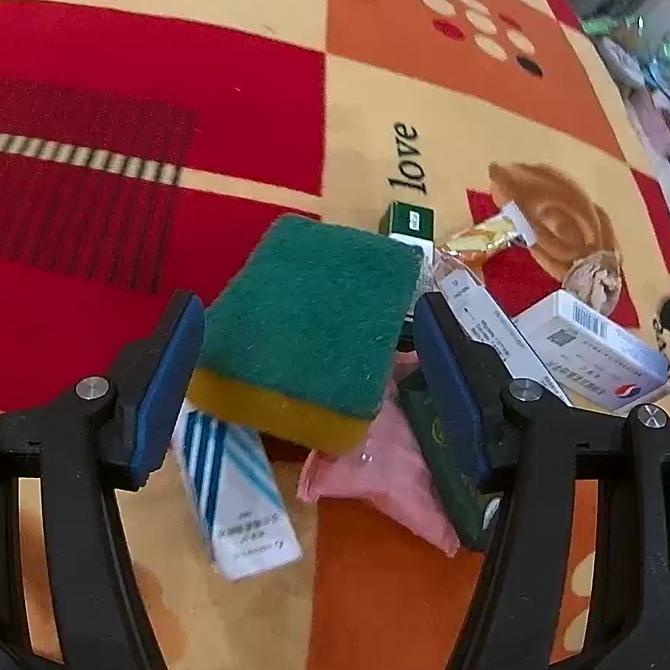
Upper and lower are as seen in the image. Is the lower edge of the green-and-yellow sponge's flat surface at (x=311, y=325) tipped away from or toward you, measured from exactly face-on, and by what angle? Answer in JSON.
{"direction": "toward", "degrees": 44}

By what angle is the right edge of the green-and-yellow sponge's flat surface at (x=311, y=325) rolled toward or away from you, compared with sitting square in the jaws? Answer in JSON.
{"direction": "away", "degrees": 4}

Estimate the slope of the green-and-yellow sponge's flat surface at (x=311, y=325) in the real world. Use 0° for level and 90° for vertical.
30 degrees.

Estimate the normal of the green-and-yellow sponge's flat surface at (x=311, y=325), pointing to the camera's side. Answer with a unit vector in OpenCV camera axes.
x=0.11, y=-0.68, z=-0.73

